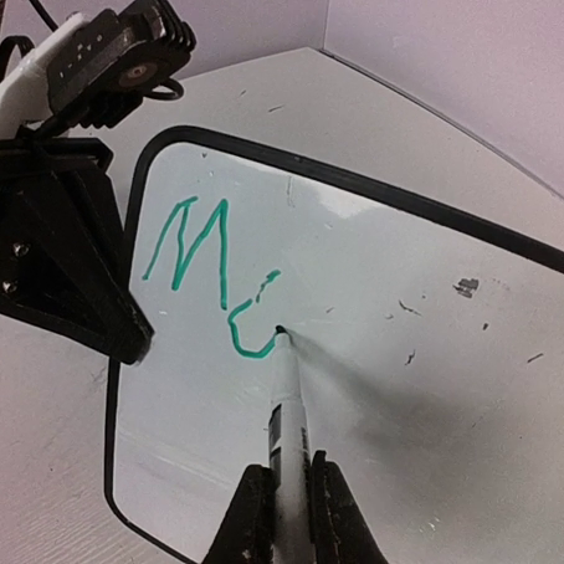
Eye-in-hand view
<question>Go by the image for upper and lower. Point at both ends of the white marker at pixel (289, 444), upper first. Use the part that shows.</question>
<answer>(285, 325) and (295, 563)</answer>
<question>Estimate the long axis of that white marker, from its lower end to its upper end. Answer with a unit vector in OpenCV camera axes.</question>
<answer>(-0.01, -0.45, 0.89)</answer>
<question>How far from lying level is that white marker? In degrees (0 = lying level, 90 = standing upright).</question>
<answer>25°</answer>
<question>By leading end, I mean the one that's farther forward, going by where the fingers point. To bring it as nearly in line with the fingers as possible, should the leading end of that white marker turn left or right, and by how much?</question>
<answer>Turn it 1° right</answer>
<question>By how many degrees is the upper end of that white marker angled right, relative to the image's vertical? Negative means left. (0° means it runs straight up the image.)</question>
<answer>-2</answer>
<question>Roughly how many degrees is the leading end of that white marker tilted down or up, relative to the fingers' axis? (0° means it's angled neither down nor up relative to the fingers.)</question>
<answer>1° down</answer>
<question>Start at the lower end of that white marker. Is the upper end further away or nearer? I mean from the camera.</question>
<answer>Further away</answer>
